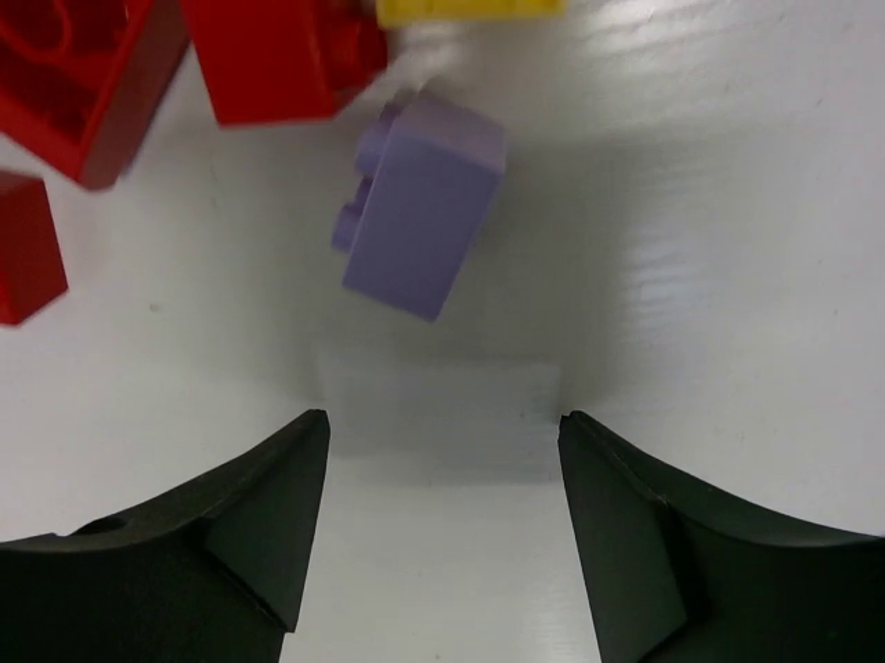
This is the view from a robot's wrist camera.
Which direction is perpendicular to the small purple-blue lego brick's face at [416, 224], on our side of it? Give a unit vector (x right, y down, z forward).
[-0.13, 0.53, -0.84]
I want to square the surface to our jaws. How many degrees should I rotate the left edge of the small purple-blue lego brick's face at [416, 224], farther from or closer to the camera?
turn it closer to the camera by 7 degrees
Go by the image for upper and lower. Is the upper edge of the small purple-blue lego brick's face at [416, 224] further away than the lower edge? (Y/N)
N
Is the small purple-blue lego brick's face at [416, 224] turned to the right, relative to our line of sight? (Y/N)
N
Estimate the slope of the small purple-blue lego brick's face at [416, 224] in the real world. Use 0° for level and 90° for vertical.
2 degrees
